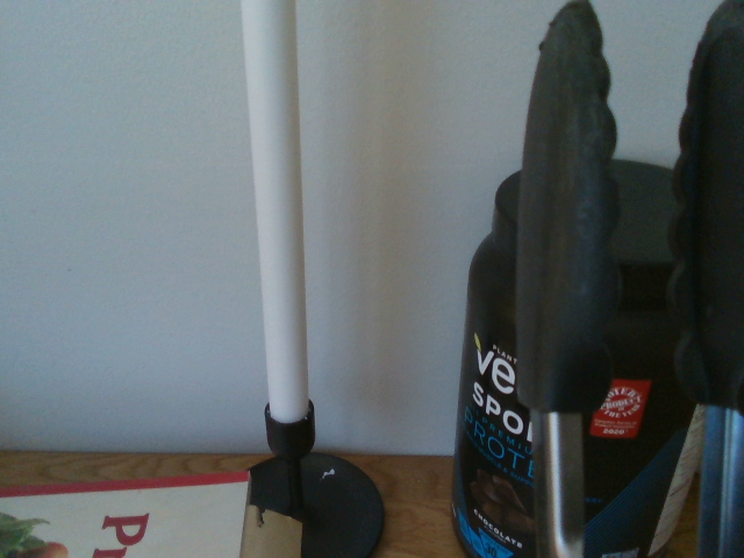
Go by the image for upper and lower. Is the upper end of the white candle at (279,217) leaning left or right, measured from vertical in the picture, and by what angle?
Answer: 4 deg left
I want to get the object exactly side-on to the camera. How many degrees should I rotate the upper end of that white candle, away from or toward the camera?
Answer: Turn it 29 deg away from the camera
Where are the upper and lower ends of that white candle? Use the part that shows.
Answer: (265,0) and (291,422)
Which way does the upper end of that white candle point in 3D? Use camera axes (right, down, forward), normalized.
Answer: (0.01, -0.85, -0.52)
